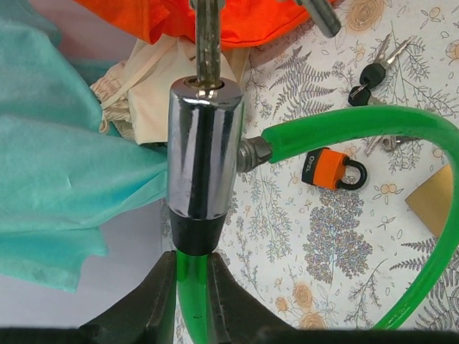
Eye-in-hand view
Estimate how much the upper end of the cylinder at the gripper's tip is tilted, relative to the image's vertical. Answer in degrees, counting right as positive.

5

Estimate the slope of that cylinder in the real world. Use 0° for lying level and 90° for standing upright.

17°.

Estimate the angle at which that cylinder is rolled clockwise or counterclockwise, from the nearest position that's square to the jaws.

4° clockwise.

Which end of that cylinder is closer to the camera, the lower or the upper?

Upper.

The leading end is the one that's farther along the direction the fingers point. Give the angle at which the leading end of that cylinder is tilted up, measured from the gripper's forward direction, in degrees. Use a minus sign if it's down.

75

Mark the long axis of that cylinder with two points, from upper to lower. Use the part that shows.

[209, 78] and [194, 254]

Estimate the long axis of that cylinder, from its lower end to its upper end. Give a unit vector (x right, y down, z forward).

[0.11, -0.87, -0.48]

